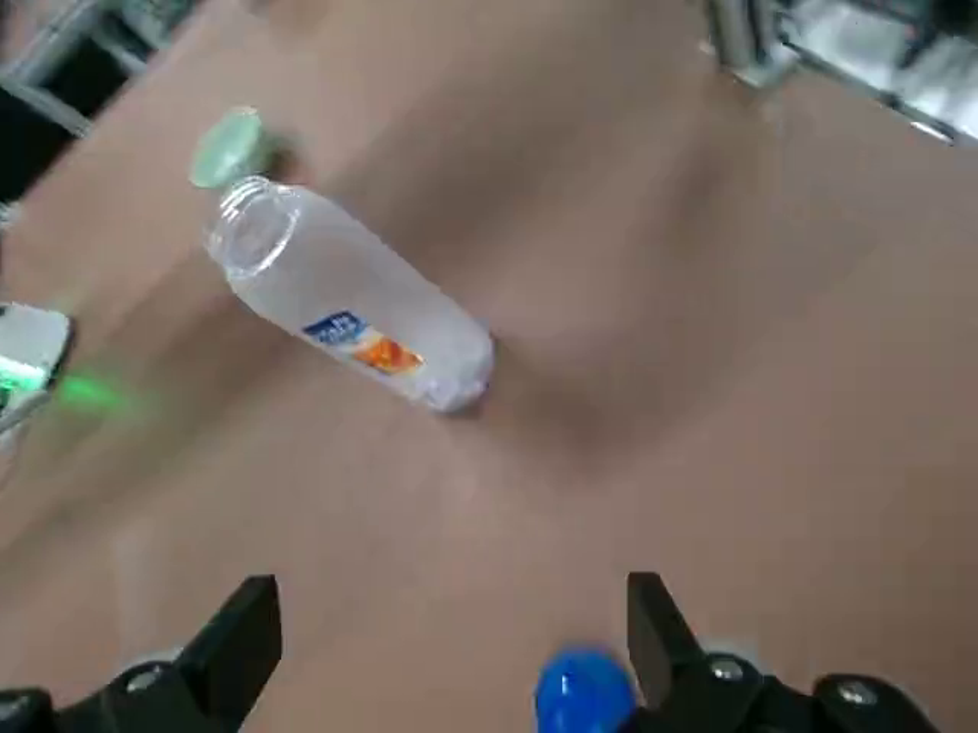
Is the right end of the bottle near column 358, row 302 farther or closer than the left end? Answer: farther
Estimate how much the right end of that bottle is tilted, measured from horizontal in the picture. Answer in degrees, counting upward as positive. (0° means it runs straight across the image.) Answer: -37
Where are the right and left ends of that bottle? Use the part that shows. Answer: column 480, row 395 and column 221, row 198
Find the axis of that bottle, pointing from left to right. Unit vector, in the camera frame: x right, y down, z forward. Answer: [0.50, 0.42, 0.76]
